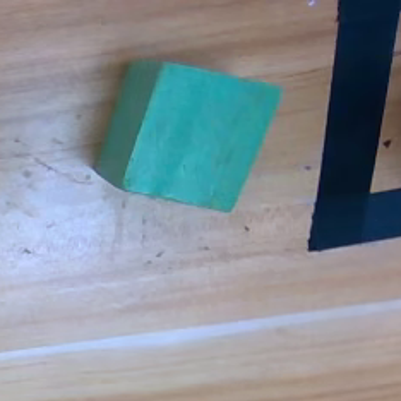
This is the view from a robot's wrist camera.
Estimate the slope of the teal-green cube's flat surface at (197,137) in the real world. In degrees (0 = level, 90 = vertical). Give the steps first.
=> Normal (right, down, forward): (0.35, 0.19, -0.92)
Up: (0.35, 0.21, -0.92)
Result: 1 degree
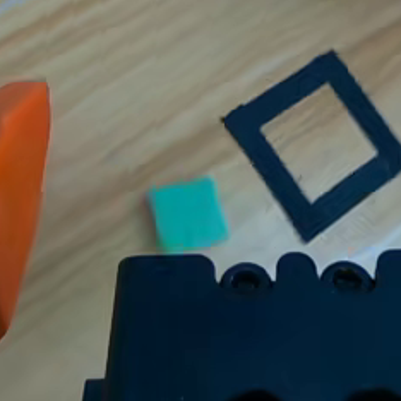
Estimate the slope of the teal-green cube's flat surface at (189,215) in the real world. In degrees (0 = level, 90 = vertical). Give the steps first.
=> Normal (right, down, forward): (0.07, -0.15, -0.99)
Up: (0.09, -0.11, -0.99)
Result: 2 degrees
